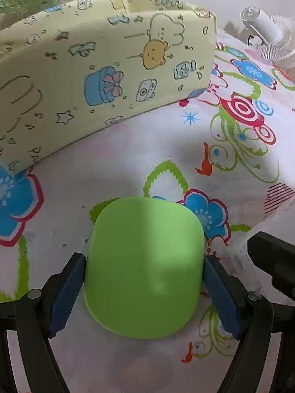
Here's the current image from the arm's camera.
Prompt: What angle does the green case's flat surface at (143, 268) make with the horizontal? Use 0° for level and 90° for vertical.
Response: 2 degrees

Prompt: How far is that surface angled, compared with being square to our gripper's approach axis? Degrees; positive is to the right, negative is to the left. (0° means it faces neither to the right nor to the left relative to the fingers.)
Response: 0

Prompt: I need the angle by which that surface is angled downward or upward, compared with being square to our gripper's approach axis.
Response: up by 36 degrees

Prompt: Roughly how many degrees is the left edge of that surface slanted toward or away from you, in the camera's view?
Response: toward by 1 degree

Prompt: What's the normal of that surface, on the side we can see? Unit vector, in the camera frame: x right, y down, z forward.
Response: (0.04, -0.40, -0.92)

